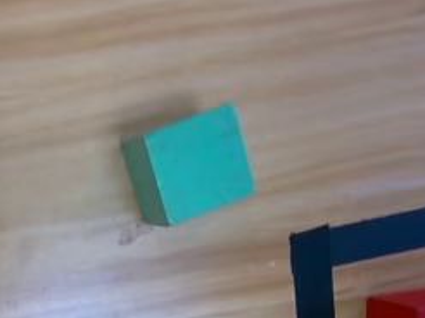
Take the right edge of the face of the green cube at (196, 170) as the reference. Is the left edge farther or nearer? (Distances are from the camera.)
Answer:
Nearer
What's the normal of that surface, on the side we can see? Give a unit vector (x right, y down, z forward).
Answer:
[0.34, -0.04, -0.94]
